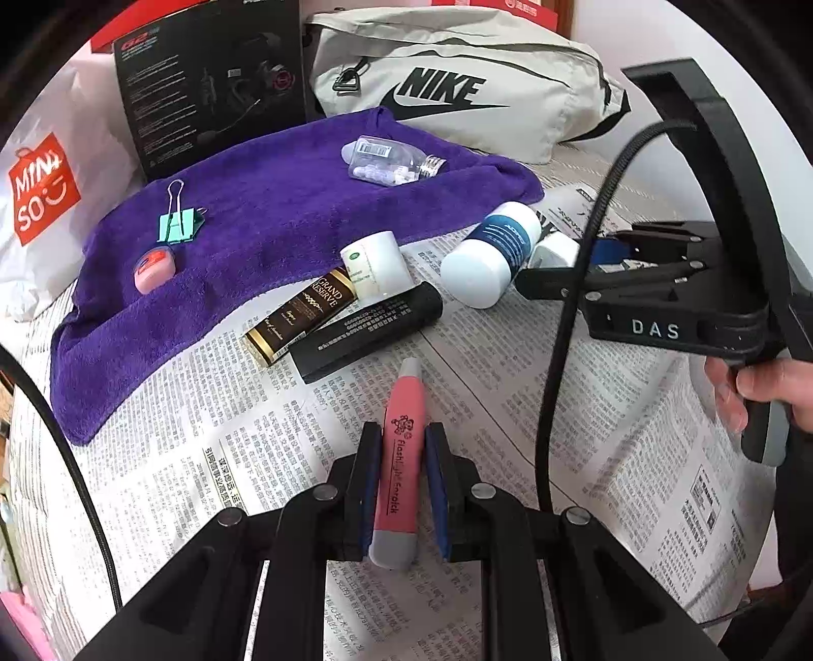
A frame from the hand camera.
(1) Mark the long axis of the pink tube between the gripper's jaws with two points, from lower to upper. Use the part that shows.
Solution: (392, 569) and (411, 357)
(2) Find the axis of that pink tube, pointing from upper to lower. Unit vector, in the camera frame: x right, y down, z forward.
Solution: (-0.08, 0.80, -0.59)
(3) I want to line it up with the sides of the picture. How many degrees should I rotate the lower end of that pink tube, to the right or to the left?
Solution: turn it 5 degrees to the right
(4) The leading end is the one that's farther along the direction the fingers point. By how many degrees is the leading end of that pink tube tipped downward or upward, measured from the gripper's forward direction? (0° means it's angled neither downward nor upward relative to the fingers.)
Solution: 43 degrees upward
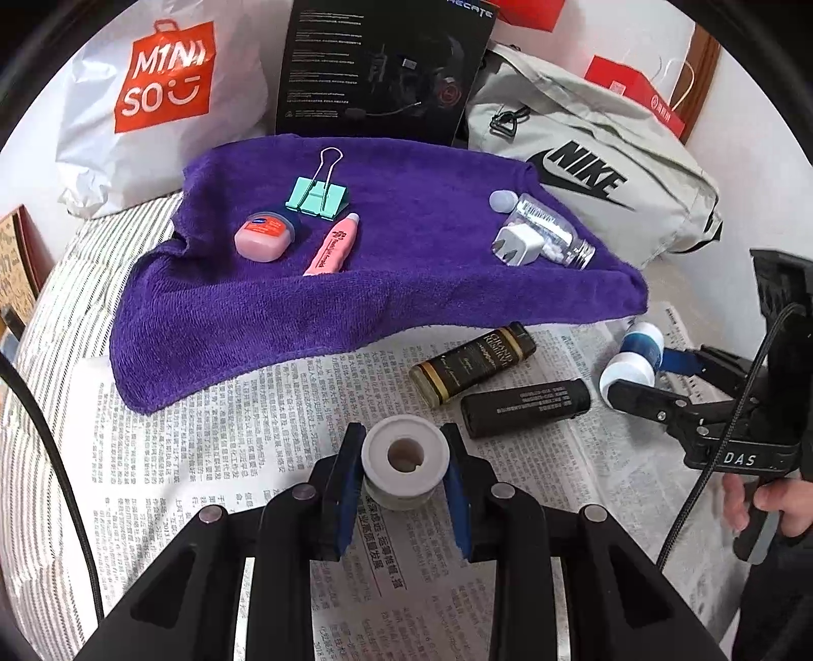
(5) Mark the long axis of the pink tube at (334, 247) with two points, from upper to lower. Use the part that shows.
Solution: (357, 215) and (313, 281)
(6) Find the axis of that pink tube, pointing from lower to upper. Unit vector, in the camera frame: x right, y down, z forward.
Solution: (0.18, -0.72, 0.67)
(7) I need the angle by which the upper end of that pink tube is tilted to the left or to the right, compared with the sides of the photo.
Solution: 34 degrees to the right
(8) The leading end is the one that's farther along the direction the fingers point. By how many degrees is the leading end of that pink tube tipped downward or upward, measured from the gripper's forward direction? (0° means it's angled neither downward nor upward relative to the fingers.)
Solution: 36 degrees upward
